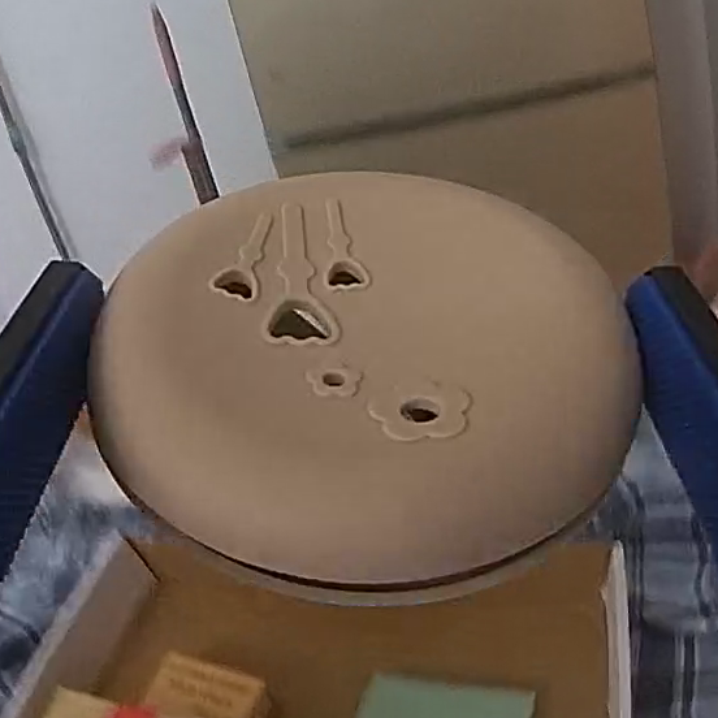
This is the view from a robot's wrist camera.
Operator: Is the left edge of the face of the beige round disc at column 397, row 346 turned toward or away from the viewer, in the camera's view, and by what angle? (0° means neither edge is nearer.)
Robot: Toward by 5°
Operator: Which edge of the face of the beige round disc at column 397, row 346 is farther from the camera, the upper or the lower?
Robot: Upper
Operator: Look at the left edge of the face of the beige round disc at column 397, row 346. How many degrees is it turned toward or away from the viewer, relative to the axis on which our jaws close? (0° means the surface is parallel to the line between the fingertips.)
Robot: Toward by 2°
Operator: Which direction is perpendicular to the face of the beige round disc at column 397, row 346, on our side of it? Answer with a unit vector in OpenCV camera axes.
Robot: [0.04, -0.62, -0.79]
